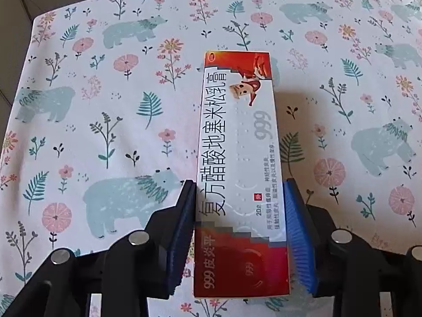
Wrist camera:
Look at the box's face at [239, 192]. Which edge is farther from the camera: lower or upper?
Upper.

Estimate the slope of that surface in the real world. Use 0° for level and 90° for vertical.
3 deg.

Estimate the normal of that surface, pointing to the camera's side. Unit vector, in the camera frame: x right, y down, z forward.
[-0.07, -0.43, -0.90]

